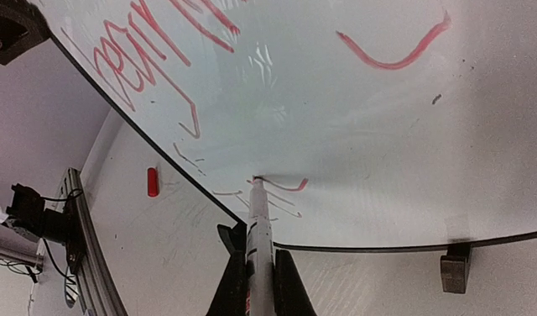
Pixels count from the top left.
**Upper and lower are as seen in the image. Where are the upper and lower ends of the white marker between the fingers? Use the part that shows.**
(x=257, y=178) and (x=262, y=315)

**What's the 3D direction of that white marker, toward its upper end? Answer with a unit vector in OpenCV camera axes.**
x=-0.05, y=-0.39, z=0.92

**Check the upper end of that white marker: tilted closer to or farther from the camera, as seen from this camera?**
Farther

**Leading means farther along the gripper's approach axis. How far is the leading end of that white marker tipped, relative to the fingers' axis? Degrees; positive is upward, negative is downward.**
-12

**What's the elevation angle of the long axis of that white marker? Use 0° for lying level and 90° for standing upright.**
30°

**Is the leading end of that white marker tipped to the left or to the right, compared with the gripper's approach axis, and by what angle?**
2° left

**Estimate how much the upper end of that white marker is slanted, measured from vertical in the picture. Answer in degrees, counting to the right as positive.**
-2

